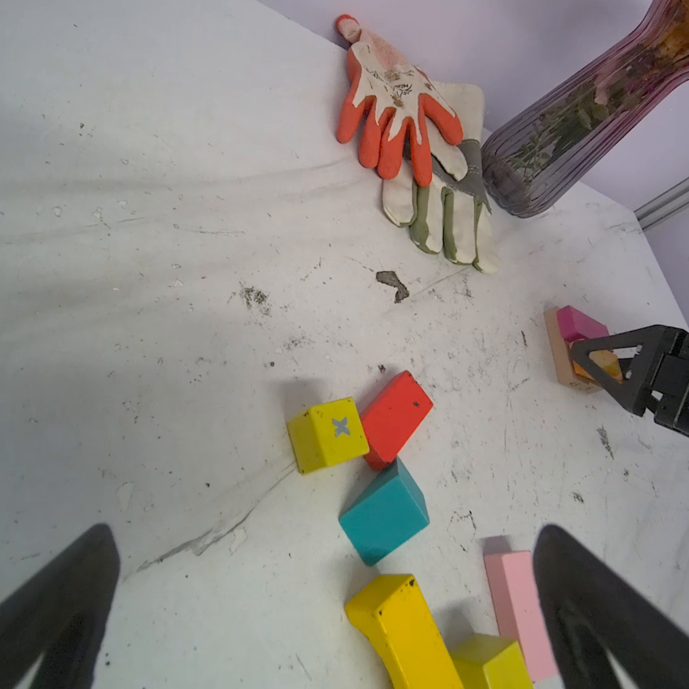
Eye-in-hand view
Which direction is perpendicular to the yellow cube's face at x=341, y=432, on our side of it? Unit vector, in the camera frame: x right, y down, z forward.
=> x=0.52, y=-0.36, z=-0.78
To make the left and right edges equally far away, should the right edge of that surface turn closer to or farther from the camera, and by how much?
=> turn it closer to the camera by 31 degrees
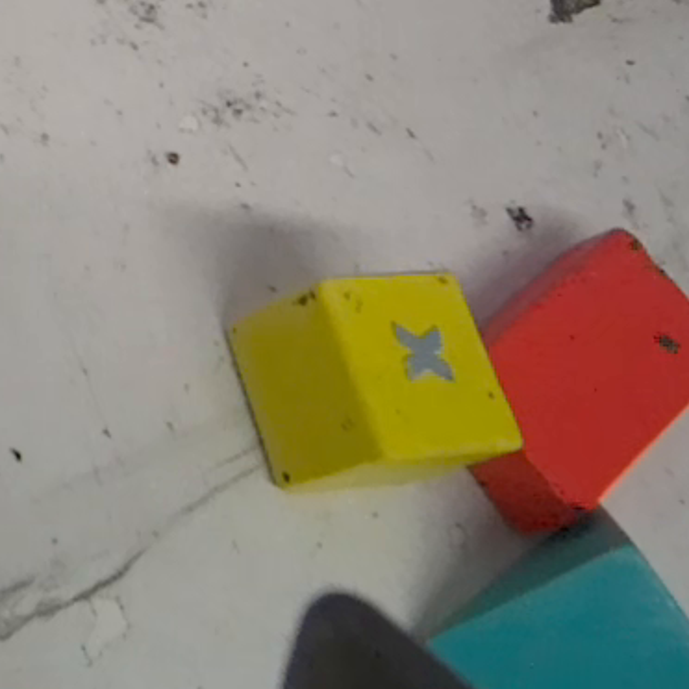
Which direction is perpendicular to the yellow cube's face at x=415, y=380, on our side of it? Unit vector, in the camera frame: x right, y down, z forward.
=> x=0.59, y=-0.29, z=-0.76
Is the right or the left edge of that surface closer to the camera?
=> the left edge
